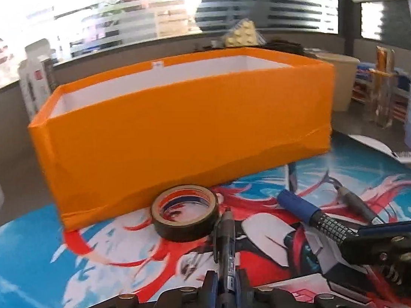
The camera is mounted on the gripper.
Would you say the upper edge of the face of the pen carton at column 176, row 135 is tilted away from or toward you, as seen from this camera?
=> Toward me.
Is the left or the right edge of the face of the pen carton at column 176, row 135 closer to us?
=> The left edge.
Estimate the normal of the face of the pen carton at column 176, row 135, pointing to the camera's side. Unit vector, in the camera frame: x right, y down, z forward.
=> (0.35, 0.39, -0.85)
